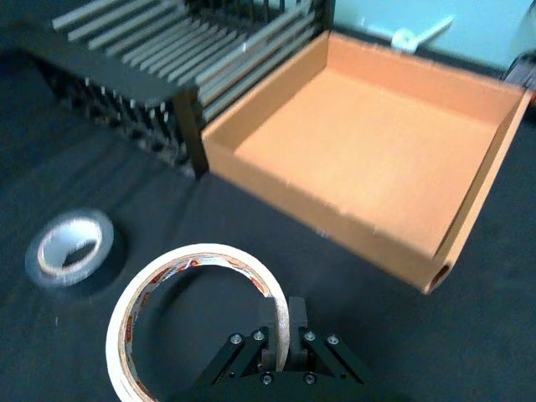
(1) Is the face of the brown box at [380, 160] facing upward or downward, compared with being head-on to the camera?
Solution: upward
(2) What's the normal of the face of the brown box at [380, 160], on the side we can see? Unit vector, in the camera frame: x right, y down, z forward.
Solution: (-0.05, -0.61, -0.79)
